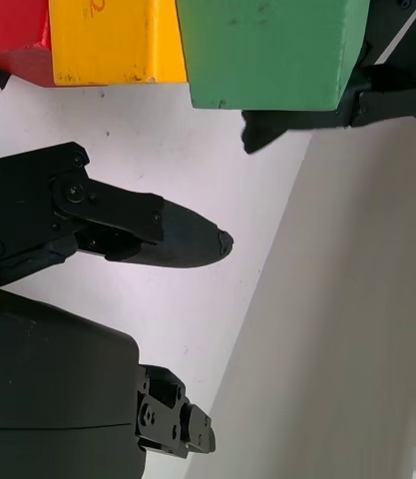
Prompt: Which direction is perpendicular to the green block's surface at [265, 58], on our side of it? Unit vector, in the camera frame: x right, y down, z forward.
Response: x=-0.35, y=0.63, z=-0.70

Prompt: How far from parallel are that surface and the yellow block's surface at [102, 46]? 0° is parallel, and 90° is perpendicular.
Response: 20°

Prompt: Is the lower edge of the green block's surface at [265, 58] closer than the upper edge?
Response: no

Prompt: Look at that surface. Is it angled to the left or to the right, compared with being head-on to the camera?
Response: to the left

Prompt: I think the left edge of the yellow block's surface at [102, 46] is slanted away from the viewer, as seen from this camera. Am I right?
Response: yes

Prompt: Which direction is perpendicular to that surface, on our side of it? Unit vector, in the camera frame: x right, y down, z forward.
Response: x=-0.43, y=0.32, z=-0.85

